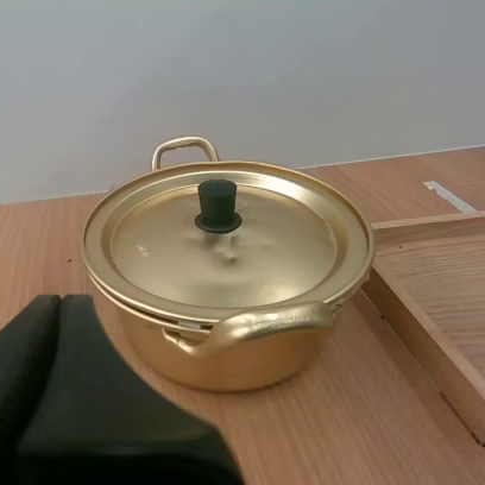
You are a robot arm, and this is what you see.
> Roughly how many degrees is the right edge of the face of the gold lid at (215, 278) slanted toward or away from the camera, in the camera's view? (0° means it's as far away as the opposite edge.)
toward by 2 degrees
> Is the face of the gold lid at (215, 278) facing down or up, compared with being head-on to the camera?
up
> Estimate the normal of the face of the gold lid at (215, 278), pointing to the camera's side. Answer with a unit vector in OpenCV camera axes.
[0.00, -0.82, -0.57]
